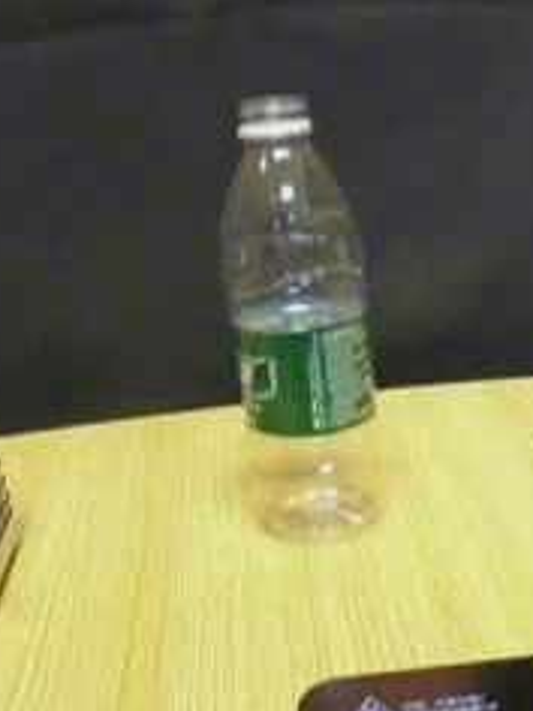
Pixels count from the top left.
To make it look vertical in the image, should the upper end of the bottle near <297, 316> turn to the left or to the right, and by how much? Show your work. Ends: upper <266, 97>; lower <324, 538>
Result: Turn it right by 7°
